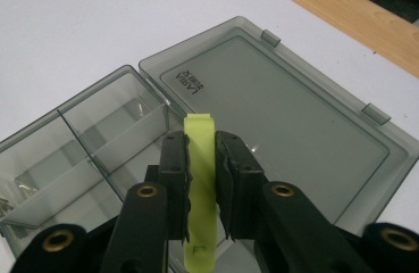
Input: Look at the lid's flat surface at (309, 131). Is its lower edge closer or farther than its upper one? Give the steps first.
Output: Normal (right, down, forward): (0.10, -0.42, -0.90)
Result: Closer.
